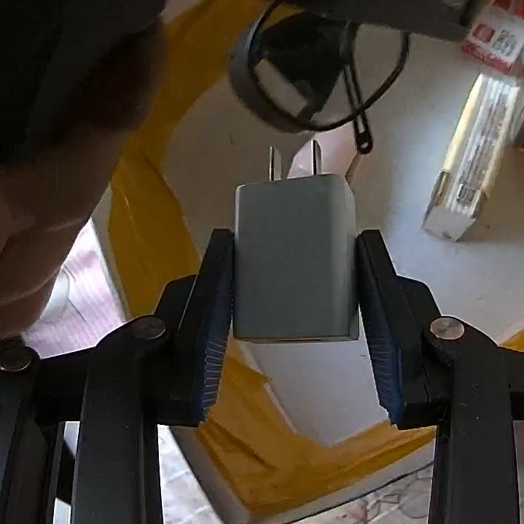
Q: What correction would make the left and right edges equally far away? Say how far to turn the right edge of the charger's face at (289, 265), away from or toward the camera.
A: Turn it away from the camera by 16°
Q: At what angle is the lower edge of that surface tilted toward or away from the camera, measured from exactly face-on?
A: Toward the camera by 8°
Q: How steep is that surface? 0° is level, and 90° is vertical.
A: 3°
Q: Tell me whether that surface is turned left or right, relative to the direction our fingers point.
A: Left
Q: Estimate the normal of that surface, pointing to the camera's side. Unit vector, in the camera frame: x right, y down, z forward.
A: x=-0.33, y=-0.14, z=-0.93
